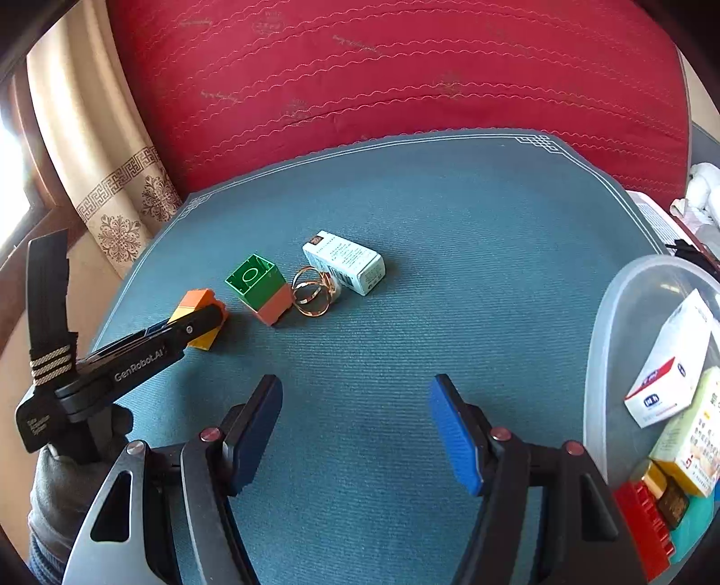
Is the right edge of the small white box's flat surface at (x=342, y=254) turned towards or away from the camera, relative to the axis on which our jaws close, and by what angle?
17 degrees towards the camera

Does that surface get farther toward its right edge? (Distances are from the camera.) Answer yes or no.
no

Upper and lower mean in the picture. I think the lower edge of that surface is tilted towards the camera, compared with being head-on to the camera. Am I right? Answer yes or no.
yes

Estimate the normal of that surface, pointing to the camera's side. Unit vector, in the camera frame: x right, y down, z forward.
[-0.28, -0.58, -0.77]

